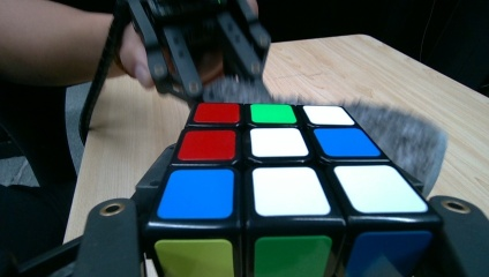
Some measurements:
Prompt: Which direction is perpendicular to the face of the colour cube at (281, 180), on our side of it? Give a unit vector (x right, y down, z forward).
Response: [-0.02, -0.80, -0.59]

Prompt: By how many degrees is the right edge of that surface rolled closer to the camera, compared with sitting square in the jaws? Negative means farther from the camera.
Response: 2

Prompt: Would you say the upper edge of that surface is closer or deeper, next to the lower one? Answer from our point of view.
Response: deeper

